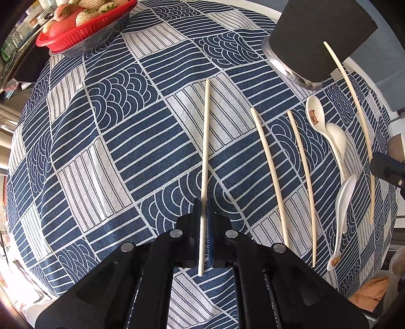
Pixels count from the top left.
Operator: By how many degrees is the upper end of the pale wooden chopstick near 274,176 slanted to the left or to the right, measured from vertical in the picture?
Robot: left by 14°
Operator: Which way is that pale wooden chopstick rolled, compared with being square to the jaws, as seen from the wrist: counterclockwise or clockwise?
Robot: CCW
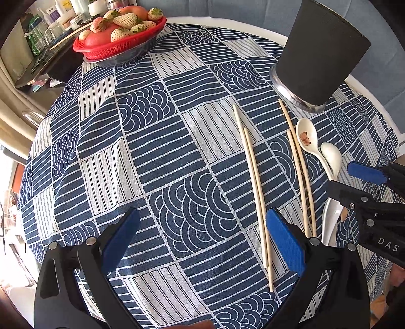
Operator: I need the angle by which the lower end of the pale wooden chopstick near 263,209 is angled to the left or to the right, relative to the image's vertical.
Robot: right by 9°
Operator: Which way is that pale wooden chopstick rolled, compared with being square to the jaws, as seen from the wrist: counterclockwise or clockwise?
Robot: CCW
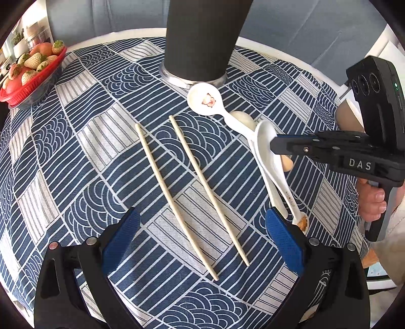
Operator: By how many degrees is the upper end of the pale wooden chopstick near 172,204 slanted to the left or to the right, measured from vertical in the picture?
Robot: left by 27°
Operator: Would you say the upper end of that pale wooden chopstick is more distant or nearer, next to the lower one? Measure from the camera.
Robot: more distant
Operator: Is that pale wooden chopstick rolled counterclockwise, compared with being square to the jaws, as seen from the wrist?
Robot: yes
